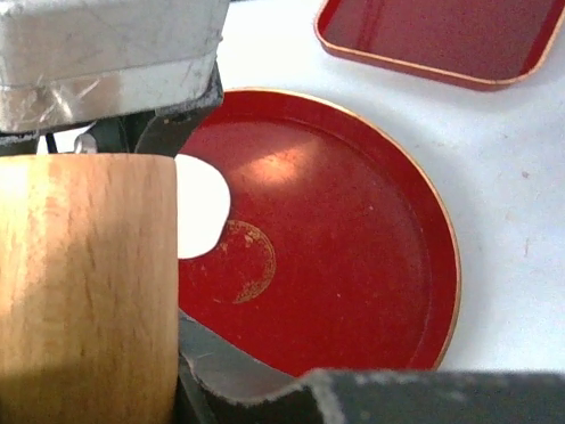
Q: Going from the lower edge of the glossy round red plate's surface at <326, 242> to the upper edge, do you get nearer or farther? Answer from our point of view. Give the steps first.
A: Normal (right, down, forward): x=0.02, y=-0.39, z=-0.92
Result: farther
